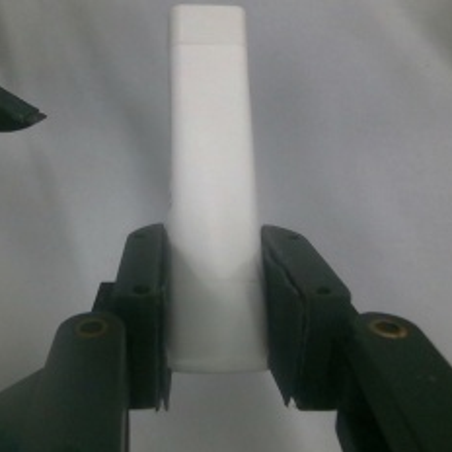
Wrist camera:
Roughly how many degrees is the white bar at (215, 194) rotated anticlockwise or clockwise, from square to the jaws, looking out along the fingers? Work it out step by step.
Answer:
Ends: upper (210, 4); lower (218, 371)
Axis, lower to upper (right, down, forward): (-0.03, -0.97, 0.23)
Fingers: (-0.12, -0.28, 0.95)
Result: 0°
